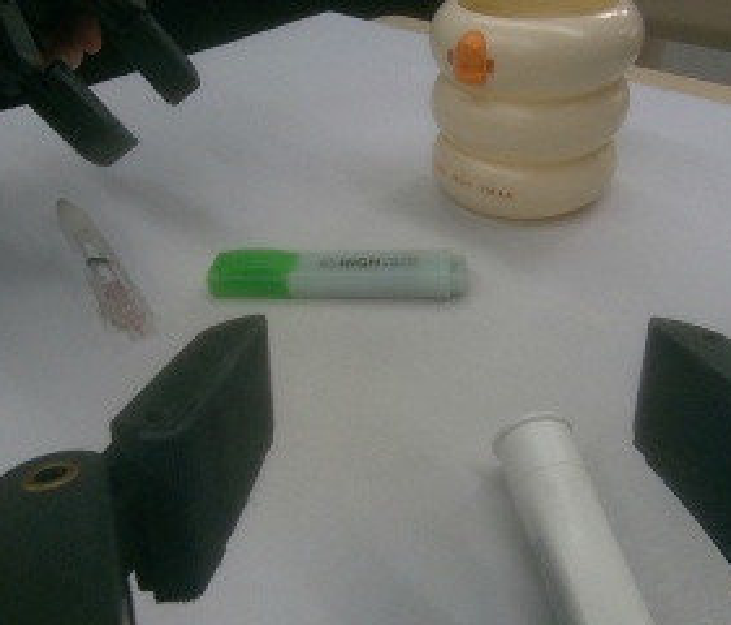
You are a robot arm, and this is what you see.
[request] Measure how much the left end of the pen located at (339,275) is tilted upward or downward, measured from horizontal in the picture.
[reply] 2 degrees up
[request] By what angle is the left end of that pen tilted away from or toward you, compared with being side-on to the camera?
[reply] 13 degrees away
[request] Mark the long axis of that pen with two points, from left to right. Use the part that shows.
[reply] (209,271) and (464,279)
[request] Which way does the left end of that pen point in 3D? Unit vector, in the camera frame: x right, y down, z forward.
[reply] [-0.98, -0.04, 0.17]
